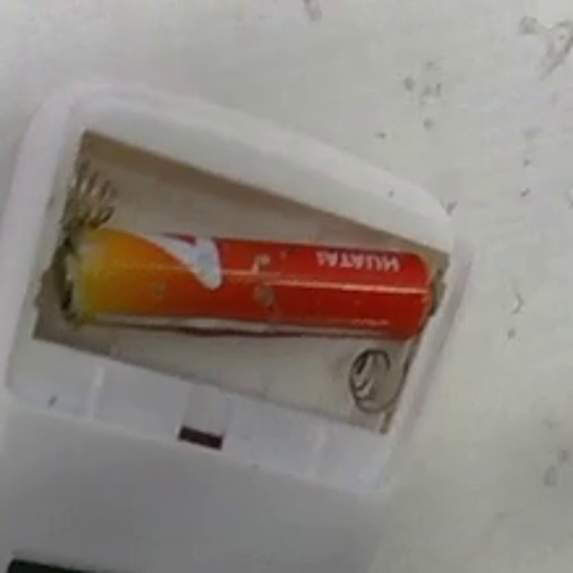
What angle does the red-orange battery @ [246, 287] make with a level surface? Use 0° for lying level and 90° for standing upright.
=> 2 degrees
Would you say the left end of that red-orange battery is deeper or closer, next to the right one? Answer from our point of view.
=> closer
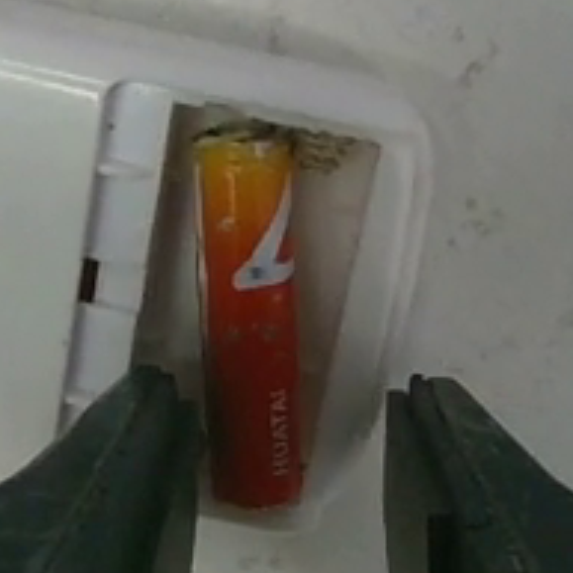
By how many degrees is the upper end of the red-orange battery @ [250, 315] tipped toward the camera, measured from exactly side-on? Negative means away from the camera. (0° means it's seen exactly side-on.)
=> 22
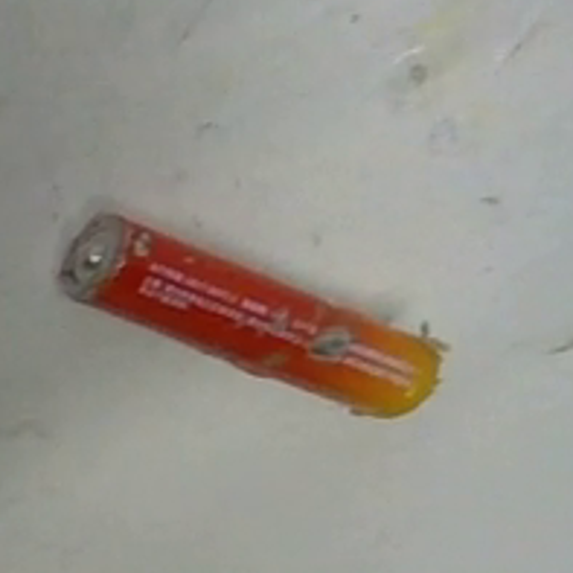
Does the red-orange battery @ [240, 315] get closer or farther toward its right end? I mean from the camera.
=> farther
